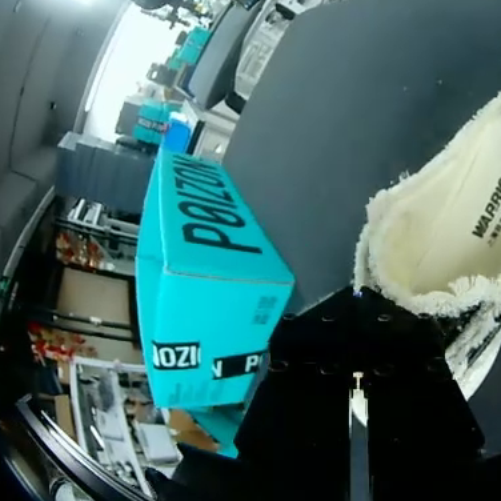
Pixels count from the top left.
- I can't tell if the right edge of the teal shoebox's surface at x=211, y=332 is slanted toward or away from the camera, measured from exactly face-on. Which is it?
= Away.
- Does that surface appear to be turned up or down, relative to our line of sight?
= Down.
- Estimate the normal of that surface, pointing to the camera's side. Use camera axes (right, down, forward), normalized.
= (0.33, 0.54, -0.77)
